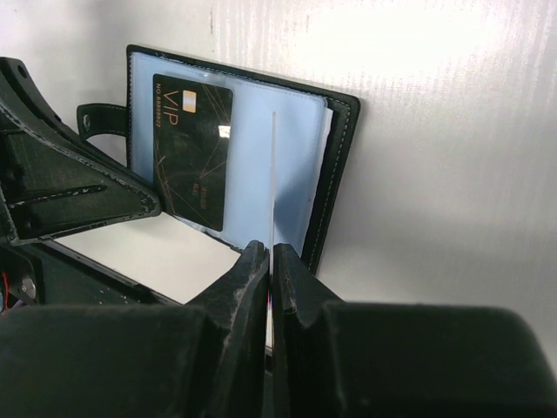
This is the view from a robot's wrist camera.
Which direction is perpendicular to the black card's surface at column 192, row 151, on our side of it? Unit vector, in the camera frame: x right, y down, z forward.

x=-0.51, y=0.27, z=-0.82

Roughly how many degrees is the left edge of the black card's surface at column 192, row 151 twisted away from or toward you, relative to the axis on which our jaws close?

Away from me by 31 degrees.

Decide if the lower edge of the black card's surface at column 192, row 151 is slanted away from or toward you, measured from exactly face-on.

Away from me.

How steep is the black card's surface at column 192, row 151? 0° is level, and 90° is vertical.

1 degree.

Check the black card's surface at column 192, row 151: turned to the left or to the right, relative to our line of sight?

To the left.

